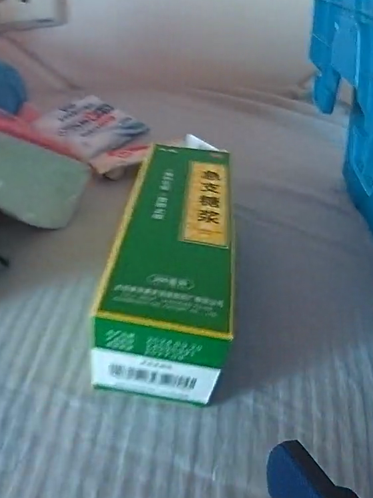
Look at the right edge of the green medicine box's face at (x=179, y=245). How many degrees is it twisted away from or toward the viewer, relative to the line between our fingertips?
3° toward the viewer
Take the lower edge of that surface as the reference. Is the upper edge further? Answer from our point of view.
yes
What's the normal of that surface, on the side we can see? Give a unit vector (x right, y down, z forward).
(0.10, -0.77, -0.63)
